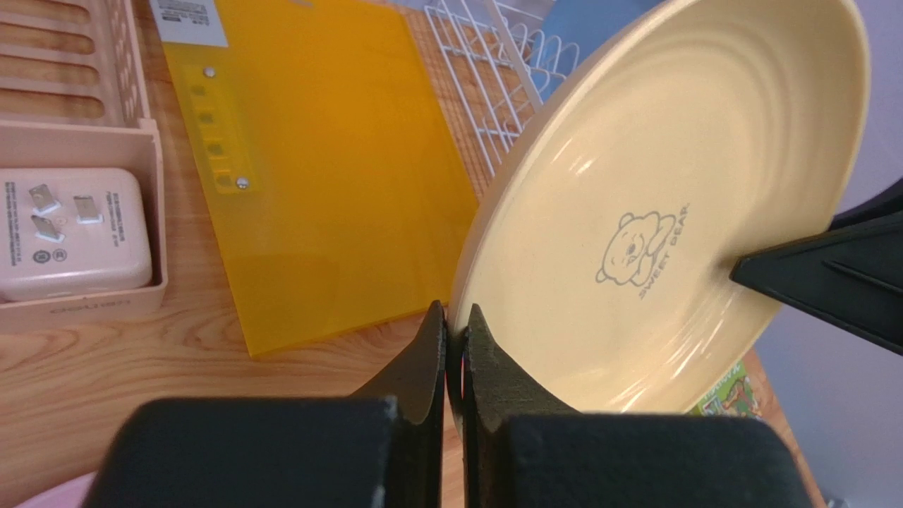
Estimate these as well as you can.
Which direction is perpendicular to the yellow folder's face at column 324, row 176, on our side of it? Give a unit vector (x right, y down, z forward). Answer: (0.61, -0.37, -0.70)
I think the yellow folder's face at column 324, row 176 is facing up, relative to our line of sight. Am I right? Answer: yes
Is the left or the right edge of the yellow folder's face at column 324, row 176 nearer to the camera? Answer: the left edge
